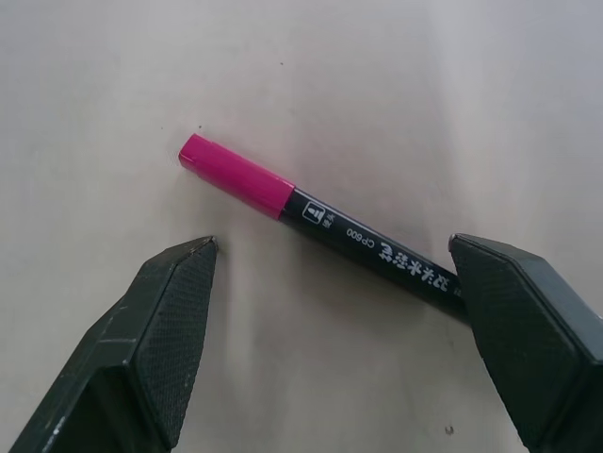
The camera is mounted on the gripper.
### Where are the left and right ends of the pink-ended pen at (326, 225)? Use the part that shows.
(183, 146) and (475, 307)

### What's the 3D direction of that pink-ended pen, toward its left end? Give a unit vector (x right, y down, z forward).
(-0.87, -0.48, 0.03)

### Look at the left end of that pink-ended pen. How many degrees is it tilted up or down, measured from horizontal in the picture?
Up by 29°.

